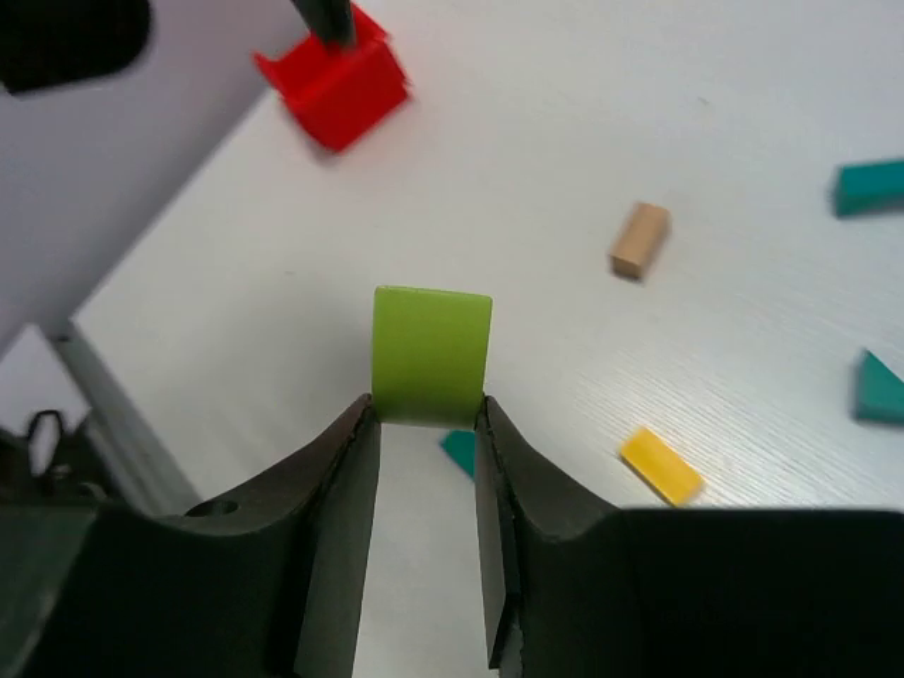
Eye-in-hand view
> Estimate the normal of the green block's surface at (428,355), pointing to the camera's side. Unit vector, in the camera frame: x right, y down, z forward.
(0.00, 0.28, -0.96)
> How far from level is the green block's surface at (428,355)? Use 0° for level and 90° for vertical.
46 degrees.
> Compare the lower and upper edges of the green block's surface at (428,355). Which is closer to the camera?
The upper edge.
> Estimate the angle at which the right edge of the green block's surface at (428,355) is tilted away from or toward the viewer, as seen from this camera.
Toward the viewer by 3 degrees.
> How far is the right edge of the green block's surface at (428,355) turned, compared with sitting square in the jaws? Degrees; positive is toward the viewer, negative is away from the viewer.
0
